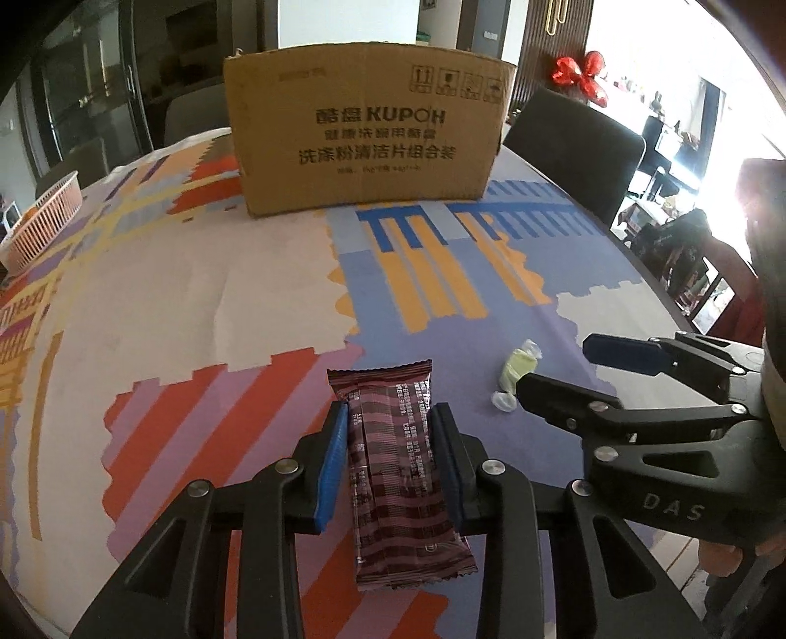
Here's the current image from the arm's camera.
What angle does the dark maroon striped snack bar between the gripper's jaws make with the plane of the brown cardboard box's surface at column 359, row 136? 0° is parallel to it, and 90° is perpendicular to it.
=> 82 degrees
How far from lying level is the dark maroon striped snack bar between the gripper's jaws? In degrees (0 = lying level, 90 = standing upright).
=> 3 degrees
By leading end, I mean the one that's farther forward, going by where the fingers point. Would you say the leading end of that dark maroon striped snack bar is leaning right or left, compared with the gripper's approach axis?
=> left
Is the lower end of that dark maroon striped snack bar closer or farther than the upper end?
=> closer
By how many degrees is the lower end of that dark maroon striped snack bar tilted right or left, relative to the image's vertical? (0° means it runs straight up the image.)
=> 8 degrees right
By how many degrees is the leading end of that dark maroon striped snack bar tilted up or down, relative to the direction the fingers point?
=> 37 degrees up
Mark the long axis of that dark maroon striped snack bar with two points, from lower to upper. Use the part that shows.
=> column 411, row 586 and column 381, row 362
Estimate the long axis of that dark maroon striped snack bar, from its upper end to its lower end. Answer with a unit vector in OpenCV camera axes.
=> x=0.13, y=0.75, z=-0.64
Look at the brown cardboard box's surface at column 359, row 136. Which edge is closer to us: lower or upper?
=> upper
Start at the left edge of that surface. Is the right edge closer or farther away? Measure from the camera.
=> farther away
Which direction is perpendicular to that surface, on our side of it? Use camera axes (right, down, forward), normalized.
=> x=0.23, y=0.79, z=-0.57
